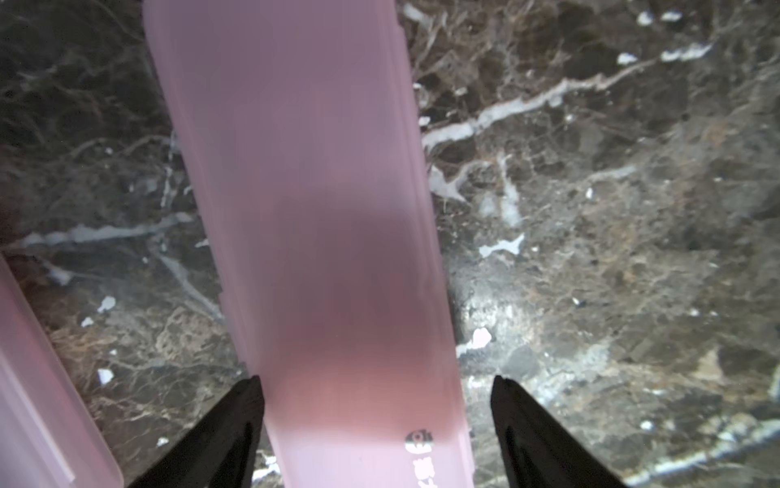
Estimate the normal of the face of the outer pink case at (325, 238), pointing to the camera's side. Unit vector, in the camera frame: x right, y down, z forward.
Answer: (0.04, 0.19, -0.98)
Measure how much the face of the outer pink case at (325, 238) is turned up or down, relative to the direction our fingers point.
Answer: 17 degrees up
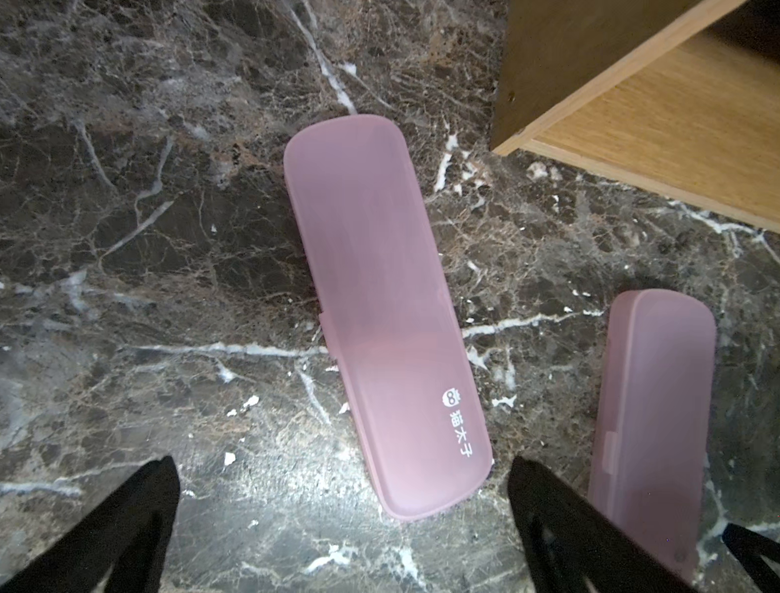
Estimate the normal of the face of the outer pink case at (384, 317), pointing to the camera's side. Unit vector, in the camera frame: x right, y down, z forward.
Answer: (0.28, -0.07, -0.96)
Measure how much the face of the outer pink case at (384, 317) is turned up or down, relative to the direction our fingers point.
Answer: 32 degrees up
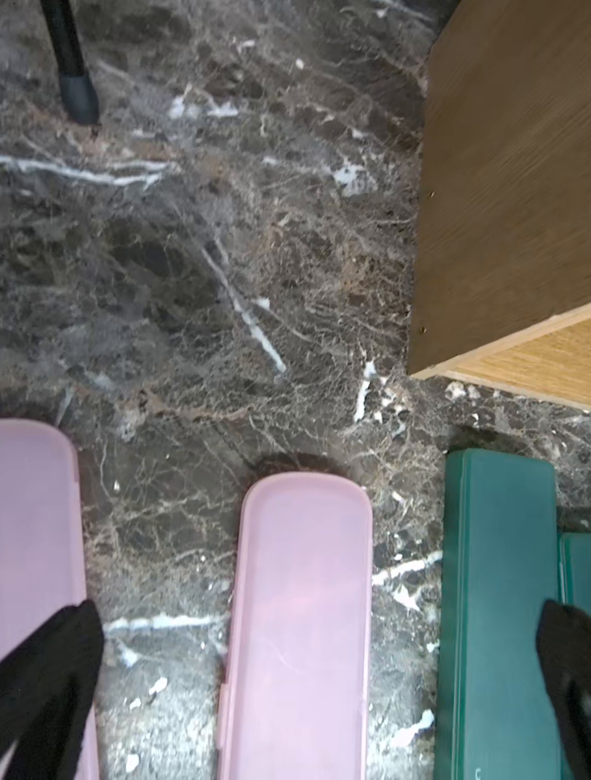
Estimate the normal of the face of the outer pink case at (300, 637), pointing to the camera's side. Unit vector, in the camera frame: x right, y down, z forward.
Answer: (0.23, -0.17, -0.96)
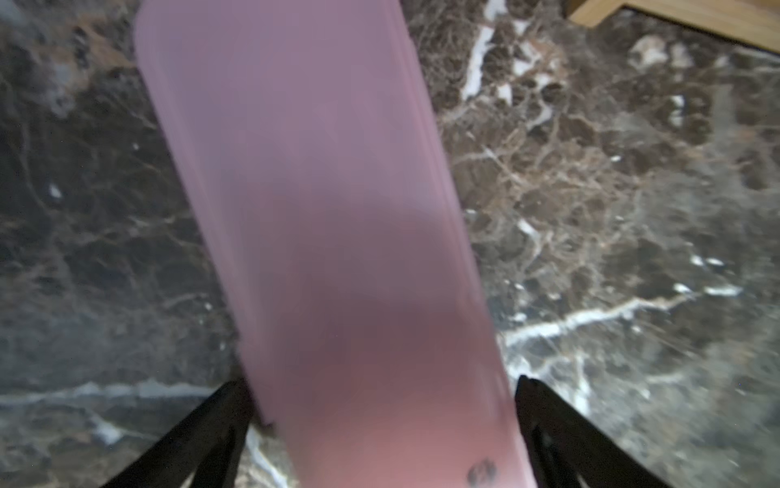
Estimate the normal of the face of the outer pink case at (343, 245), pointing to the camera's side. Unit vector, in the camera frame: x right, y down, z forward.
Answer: (0.15, 0.08, -0.99)
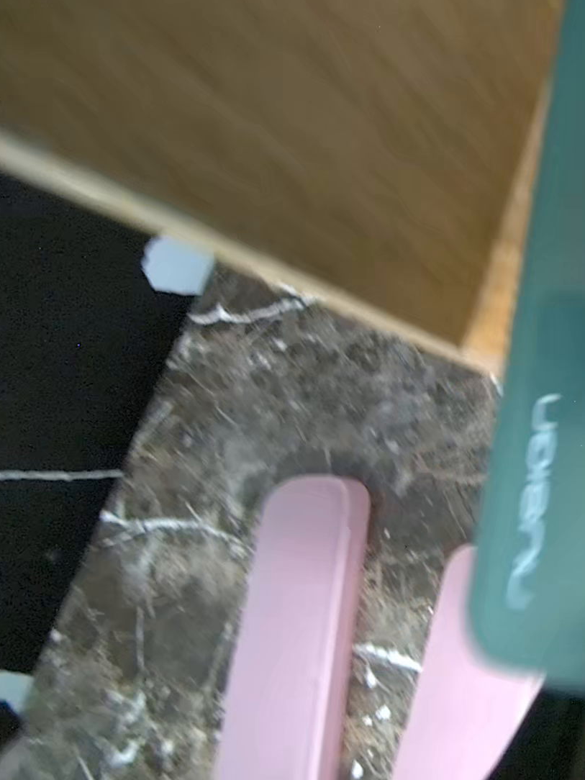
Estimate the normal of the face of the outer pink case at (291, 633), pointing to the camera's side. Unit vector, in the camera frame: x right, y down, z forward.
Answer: (-0.80, -0.25, -0.54)
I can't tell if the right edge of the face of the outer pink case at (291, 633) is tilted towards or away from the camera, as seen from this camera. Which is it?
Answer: Towards
